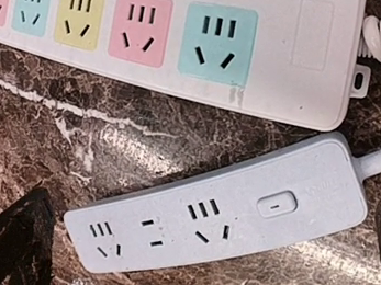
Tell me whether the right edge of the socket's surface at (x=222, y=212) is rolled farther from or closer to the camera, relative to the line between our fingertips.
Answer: Closer
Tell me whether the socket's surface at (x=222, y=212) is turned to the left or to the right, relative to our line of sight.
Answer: Left
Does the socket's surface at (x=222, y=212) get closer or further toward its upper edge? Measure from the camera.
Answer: Closer
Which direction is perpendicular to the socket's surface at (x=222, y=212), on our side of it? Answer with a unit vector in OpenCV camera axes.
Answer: x=-0.42, y=0.21, z=-0.88
